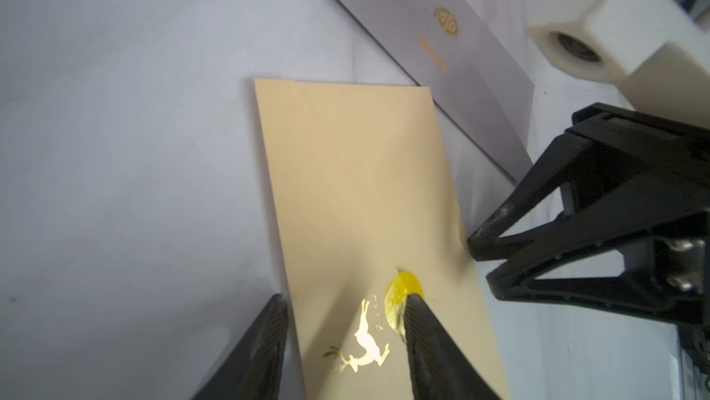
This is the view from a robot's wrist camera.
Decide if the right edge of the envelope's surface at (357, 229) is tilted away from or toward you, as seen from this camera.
away
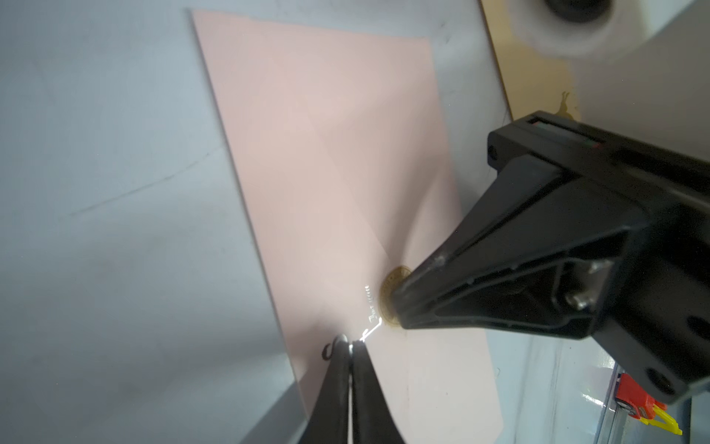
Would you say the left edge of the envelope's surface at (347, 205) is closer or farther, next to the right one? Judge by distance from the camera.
closer
